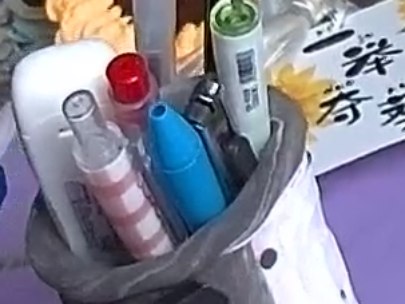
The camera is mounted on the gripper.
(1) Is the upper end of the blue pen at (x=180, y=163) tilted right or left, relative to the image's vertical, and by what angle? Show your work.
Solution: Ends: upper (x=152, y=104); lower (x=210, y=221)
Result: left by 26°
